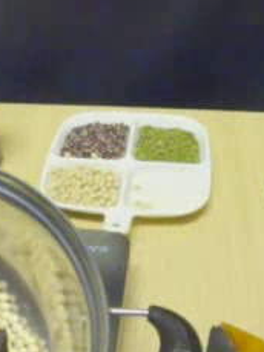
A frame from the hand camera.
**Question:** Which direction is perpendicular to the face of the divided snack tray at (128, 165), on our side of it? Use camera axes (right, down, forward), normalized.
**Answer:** x=-0.07, y=-0.75, z=-0.66

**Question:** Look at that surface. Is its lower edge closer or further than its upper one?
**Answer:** Closer.

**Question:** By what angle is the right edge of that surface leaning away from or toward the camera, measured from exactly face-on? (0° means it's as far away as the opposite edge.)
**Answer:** Toward by 7 degrees.

